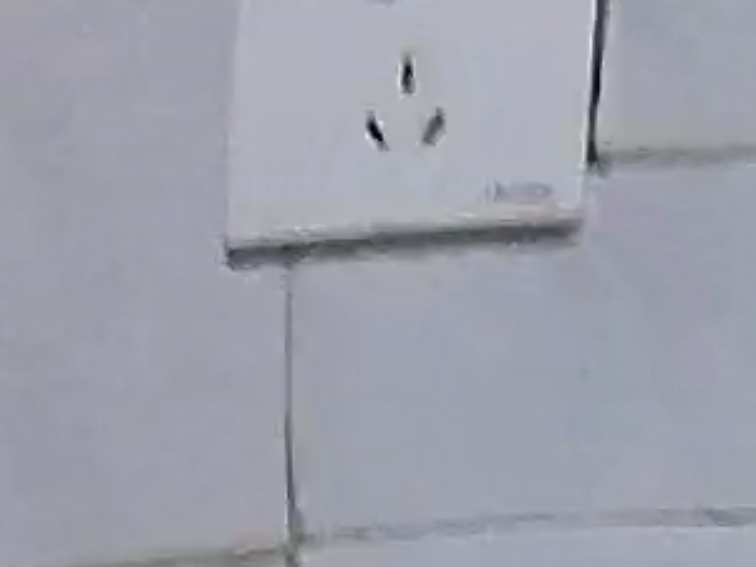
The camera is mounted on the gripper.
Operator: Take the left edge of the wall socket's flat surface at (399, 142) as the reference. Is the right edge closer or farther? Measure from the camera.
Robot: closer
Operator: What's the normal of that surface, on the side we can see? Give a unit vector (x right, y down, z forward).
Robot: [-0.21, -0.01, -0.98]
